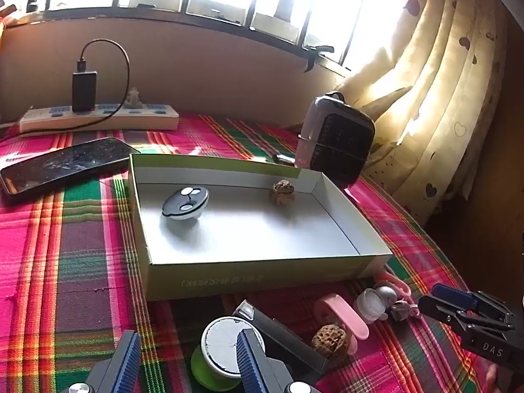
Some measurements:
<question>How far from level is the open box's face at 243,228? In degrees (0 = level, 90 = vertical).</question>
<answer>2°</answer>
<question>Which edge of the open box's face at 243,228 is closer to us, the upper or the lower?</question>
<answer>the lower edge</answer>
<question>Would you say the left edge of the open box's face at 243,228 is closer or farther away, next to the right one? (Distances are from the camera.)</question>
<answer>closer</answer>
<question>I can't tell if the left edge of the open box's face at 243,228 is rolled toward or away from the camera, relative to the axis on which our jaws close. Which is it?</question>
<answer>toward the camera</answer>
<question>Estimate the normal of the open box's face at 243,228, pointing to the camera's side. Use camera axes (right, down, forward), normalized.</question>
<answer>x=0.36, y=-0.80, z=-0.48</answer>
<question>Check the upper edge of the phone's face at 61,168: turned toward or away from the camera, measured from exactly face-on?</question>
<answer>away from the camera</answer>
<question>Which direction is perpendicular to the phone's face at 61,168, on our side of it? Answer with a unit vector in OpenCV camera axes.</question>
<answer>x=0.33, y=-0.82, z=-0.46</answer>
